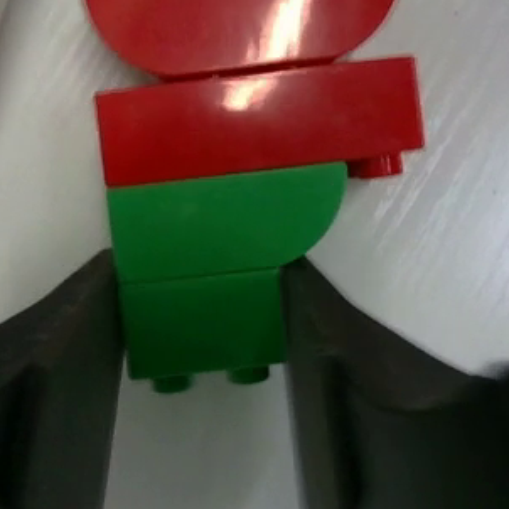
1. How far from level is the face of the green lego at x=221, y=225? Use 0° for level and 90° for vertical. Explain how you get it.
Normal (right, down, forward): (0.07, 0.16, -0.98)
Up: (0.04, 0.11, -0.99)
Result: 3°
